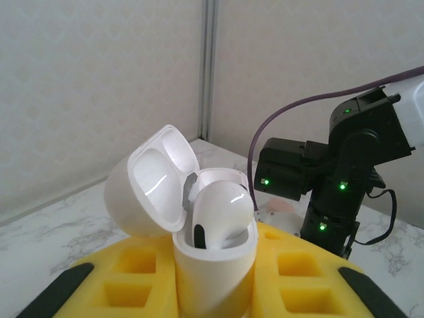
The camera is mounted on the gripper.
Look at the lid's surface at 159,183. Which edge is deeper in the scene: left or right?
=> right
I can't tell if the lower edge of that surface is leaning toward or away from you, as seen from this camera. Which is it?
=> toward
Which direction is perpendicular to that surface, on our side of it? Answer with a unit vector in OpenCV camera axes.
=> x=0.85, y=-0.49, z=-0.21
